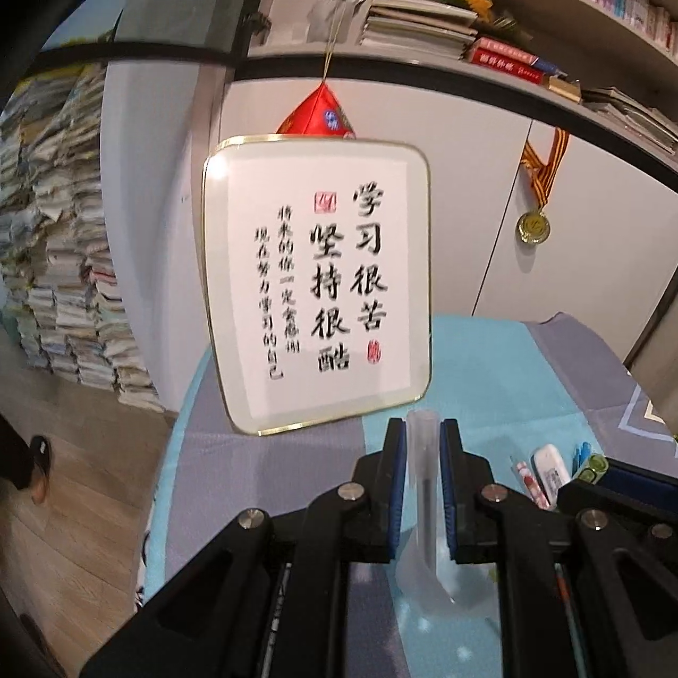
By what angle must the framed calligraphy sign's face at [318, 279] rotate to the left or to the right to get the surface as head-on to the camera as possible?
turn it 10 degrees left
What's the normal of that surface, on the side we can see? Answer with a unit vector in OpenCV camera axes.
x=0.25, y=0.22, z=-0.94
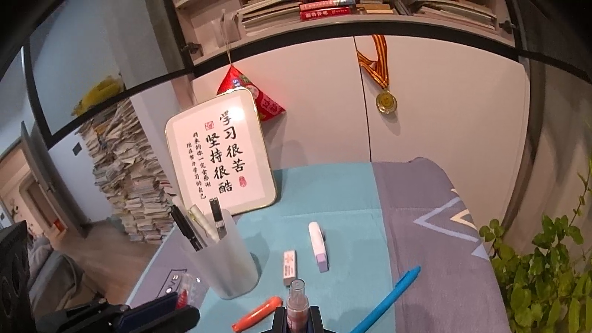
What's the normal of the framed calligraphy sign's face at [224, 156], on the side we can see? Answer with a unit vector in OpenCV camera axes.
x=-0.03, y=-0.02, z=-1.00
